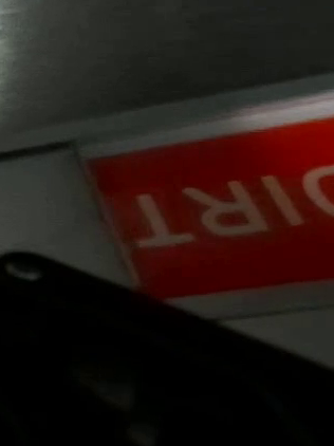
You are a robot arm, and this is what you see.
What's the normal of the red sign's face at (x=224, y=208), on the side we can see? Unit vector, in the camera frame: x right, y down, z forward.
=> (0.15, -0.56, -0.82)
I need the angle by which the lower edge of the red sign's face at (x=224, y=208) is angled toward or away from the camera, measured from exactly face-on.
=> Toward by 36°
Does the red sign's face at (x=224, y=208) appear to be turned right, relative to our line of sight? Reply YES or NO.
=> YES
